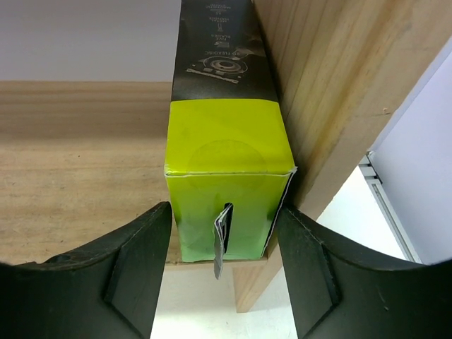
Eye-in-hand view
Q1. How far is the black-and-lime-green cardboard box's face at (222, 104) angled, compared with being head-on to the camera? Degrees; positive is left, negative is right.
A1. -5

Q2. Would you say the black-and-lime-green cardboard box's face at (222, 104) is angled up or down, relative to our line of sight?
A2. Up.

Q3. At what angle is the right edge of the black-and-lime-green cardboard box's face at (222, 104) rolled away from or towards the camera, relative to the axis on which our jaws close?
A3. 3 deg away from the camera.

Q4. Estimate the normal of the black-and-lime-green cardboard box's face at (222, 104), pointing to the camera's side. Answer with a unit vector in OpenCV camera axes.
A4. x=0.07, y=-0.59, z=-0.81

